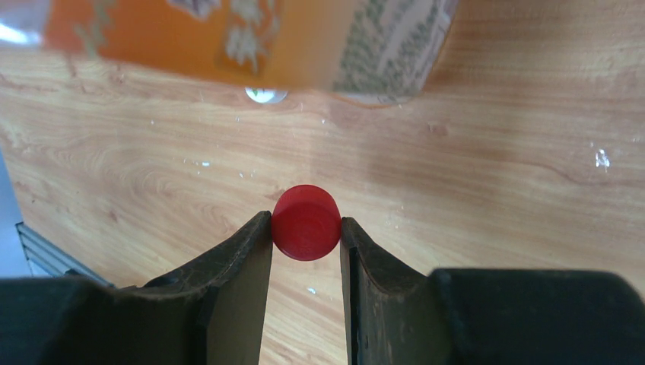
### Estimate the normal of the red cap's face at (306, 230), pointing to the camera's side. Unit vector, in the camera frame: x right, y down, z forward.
x=0.01, y=0.24, z=-0.97

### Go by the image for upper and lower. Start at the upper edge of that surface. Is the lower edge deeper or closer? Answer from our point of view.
Deeper.

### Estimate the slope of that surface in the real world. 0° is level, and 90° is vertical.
33°.

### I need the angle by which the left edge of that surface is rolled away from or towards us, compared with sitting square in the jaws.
1° towards.

